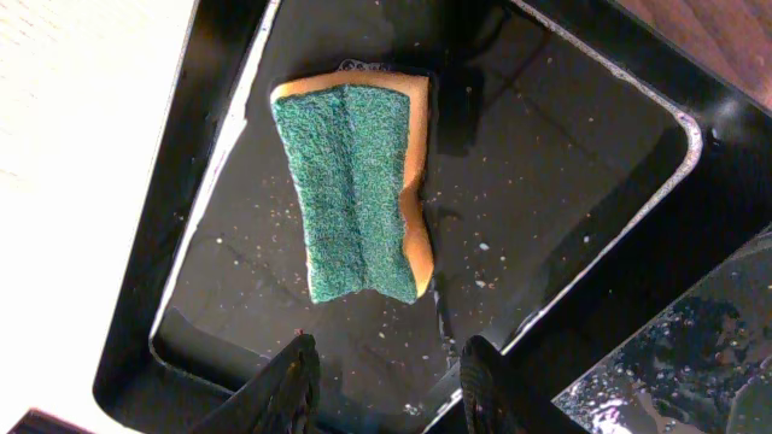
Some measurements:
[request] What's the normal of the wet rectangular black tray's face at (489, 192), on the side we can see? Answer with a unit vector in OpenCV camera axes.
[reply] (-0.09, 0.46, -0.88)
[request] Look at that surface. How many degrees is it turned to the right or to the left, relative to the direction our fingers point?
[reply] To the left by 4 degrees
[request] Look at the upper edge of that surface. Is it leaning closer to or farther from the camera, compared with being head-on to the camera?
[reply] Closer to the camera
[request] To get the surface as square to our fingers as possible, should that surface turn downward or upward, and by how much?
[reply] Turn it upward by 2 degrees
